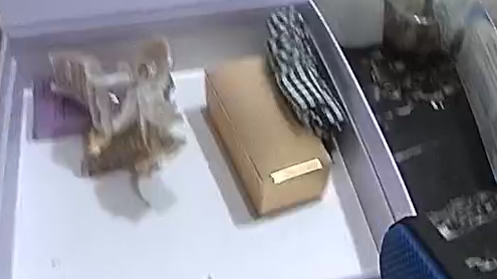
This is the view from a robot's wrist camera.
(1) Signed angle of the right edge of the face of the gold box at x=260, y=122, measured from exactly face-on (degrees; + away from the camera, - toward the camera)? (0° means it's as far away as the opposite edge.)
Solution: 1
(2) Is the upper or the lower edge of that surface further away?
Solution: Upper
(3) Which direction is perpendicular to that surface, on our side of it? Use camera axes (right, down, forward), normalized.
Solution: x=0.01, y=-0.65, z=-0.76
